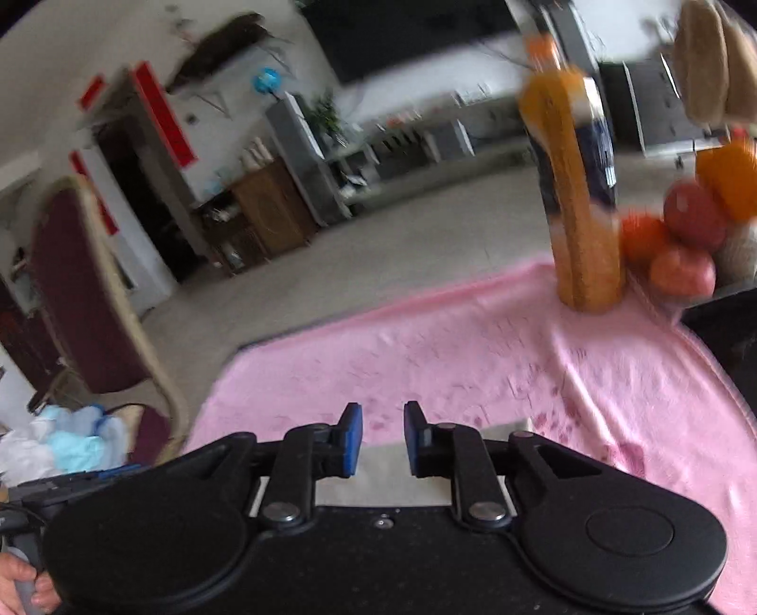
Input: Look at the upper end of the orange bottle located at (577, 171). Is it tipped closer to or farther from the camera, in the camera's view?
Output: Closer to the camera.
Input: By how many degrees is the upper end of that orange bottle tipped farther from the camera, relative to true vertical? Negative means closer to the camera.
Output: 4
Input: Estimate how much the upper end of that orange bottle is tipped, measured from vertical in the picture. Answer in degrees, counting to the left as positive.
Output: 10
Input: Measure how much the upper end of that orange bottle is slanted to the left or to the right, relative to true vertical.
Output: 0°.
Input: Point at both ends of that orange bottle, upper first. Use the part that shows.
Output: (541, 35) and (590, 311)
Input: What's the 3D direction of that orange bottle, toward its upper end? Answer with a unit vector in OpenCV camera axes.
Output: [-0.35, -0.81, -0.47]
